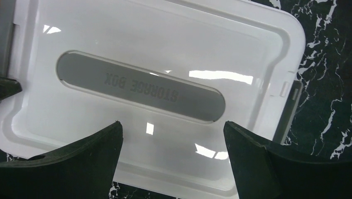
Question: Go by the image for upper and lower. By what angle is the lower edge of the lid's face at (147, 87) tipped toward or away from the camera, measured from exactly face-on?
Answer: away by 3 degrees

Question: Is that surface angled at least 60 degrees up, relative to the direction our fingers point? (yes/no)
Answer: no

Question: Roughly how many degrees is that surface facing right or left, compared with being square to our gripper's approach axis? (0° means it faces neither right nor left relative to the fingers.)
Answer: left by 1 degree

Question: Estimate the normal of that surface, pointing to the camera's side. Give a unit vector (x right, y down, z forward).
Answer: x=0.00, y=0.12, z=-0.99

